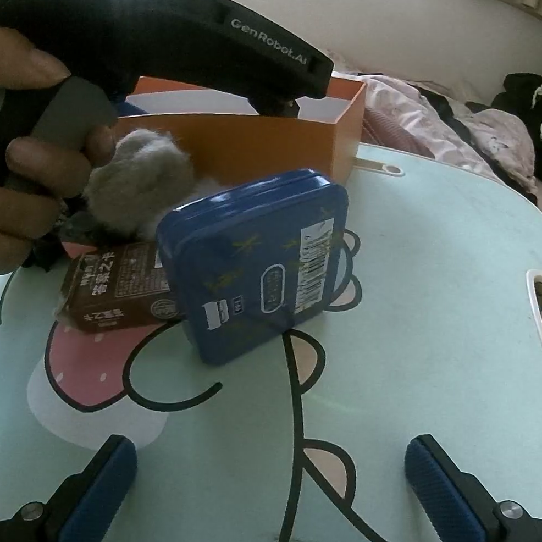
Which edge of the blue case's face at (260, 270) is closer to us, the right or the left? left
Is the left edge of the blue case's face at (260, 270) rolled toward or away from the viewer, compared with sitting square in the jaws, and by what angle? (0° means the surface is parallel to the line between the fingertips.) toward by 29°
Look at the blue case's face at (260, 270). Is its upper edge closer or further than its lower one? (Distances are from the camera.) closer
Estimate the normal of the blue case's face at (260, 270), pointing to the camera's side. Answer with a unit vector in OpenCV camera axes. (0.50, 0.56, -0.66)
